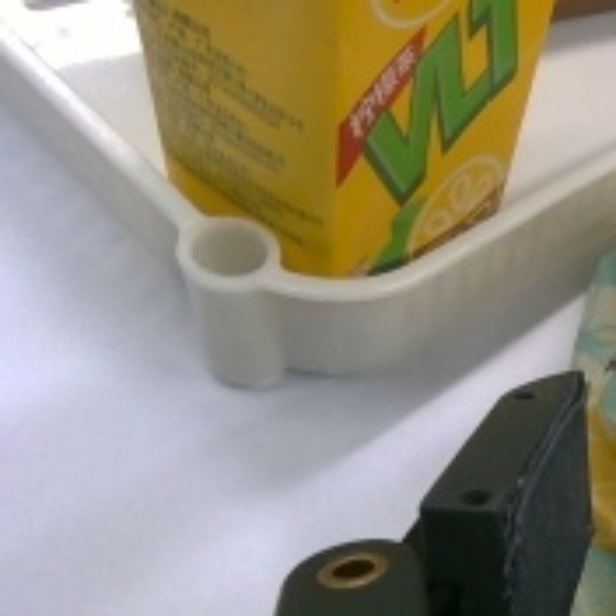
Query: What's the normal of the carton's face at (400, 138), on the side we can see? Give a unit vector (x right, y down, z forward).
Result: [0.73, 0.54, -0.43]
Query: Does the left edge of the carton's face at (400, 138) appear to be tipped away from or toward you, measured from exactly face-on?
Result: toward
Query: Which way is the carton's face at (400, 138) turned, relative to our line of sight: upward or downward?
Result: down
